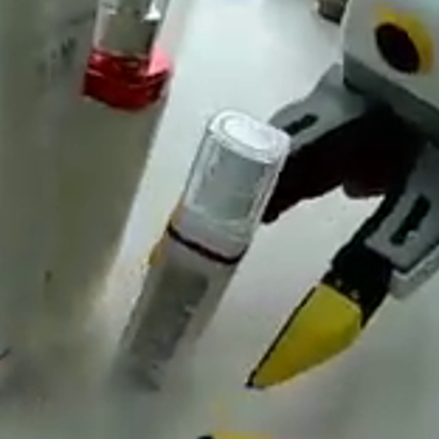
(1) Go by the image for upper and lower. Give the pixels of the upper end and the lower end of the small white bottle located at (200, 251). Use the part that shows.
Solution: (257, 119) and (137, 381)
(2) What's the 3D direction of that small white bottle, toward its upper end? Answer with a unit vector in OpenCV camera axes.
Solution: [0.36, -0.79, -0.50]
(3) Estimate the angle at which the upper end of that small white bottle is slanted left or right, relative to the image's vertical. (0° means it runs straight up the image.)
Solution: 25° right
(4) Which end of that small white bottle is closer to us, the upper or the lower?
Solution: The upper end
